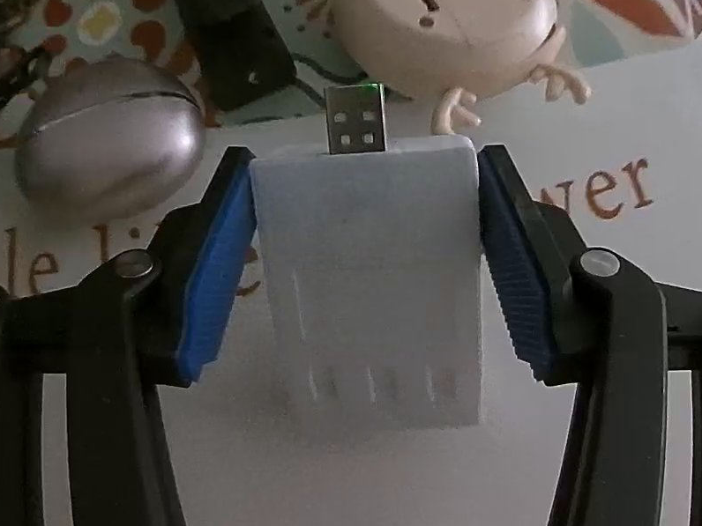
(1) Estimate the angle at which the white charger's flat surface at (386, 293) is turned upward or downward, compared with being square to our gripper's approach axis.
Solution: up by 25°
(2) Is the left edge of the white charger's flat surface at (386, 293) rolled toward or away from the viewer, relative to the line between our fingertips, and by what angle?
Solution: away by 5°
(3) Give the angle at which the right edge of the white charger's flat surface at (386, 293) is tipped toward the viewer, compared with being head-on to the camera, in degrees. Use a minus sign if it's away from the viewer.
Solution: 3
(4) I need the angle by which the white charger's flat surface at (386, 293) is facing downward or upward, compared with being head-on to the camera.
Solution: down by 18°
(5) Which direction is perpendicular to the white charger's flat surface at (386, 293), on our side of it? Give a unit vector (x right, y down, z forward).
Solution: (-0.11, 0.26, -0.96)
